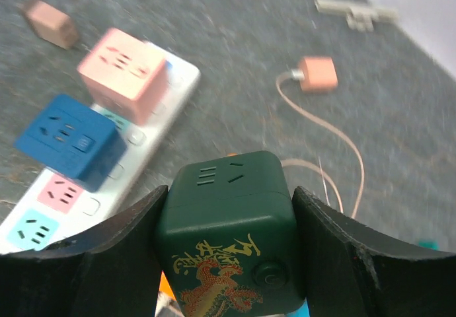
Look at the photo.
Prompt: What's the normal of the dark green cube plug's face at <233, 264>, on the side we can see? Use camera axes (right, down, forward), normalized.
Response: (-0.03, 0.37, -0.93)

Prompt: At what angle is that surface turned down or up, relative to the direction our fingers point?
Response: up by 29 degrees

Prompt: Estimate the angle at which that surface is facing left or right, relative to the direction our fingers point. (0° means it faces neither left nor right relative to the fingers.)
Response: left by 1 degree

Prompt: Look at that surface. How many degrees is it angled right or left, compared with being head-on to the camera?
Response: left by 1 degree

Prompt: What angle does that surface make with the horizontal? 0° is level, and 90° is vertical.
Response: 40 degrees

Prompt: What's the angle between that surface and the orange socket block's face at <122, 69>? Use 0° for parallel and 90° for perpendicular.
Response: 40 degrees

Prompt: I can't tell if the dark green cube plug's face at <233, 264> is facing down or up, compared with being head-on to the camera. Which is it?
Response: down

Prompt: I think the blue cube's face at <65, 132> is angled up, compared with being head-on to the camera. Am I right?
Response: yes

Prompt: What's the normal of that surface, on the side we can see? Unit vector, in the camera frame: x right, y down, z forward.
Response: (0.17, -0.31, -0.94)

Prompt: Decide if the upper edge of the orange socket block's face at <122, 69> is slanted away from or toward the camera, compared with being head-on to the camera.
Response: away

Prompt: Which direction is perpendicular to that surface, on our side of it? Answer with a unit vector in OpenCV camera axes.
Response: (0.17, -0.29, -0.94)

